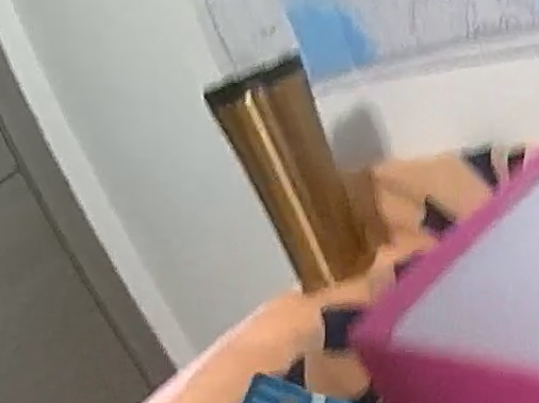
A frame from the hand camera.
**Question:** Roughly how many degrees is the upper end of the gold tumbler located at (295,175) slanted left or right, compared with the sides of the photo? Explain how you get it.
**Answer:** Ends: upper (248,72); lower (344,280)
Result: 25 deg left

